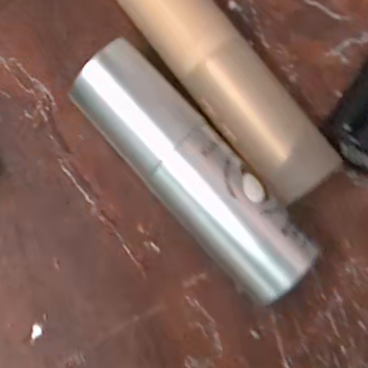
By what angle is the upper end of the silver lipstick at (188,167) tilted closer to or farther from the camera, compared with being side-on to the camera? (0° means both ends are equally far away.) farther from the camera by 5°
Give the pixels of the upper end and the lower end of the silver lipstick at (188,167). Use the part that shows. (90,60) and (295,284)
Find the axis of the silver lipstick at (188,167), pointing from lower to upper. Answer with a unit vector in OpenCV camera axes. [-0.69, -0.72, 0.08]
